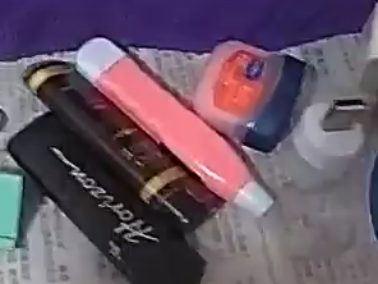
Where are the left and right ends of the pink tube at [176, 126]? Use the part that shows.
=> [83, 44] and [270, 207]
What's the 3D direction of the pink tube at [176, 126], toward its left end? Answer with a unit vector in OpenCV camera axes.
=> (-0.73, -0.65, 0.20)
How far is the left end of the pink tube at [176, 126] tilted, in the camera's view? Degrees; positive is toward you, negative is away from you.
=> -13
